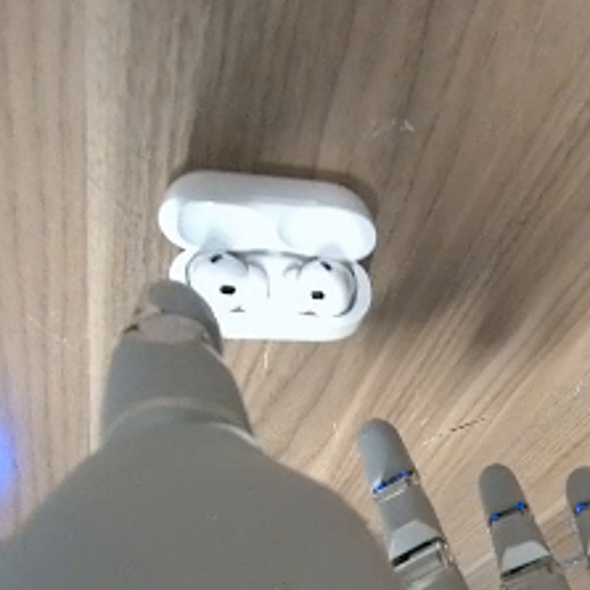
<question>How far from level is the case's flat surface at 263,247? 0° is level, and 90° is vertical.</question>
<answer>21 deg</answer>
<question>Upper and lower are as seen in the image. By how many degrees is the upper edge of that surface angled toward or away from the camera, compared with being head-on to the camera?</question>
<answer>23 deg toward</answer>
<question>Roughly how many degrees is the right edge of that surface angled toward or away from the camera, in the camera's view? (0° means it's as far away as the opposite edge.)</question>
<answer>6 deg toward</answer>
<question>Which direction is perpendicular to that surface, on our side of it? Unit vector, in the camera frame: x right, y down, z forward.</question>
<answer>x=-0.05, y=0.44, z=-0.90</answer>
